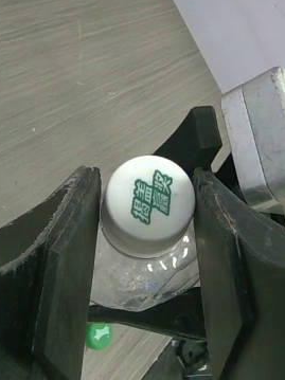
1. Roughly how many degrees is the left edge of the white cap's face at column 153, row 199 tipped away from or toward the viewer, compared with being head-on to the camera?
5 degrees toward
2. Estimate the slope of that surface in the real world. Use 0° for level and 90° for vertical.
37 degrees
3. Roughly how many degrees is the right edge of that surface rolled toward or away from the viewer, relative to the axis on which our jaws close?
4 degrees away
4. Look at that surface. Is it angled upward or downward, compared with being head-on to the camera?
up
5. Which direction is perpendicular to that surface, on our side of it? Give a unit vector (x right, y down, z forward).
[0.06, -0.25, -0.97]
